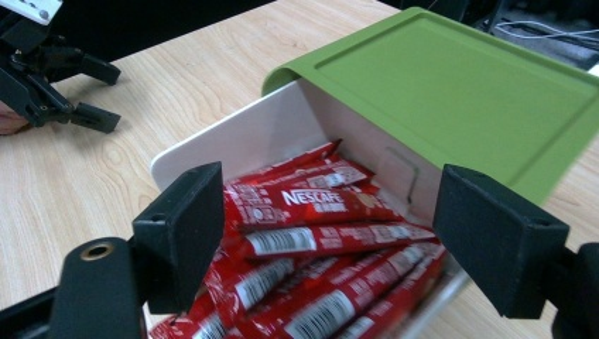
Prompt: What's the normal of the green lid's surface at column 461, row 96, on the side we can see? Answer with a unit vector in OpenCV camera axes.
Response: (-0.01, -0.64, -0.77)

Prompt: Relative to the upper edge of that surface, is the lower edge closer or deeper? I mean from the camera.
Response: Closer.

